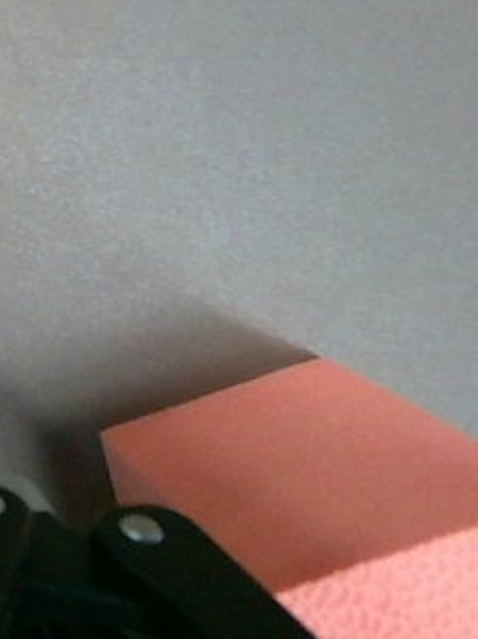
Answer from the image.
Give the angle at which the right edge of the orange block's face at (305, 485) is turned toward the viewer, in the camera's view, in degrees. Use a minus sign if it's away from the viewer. 8
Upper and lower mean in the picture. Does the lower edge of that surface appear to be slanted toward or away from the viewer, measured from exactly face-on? toward
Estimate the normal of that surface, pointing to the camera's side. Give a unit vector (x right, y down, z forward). x=-0.13, y=-0.89, z=-0.44
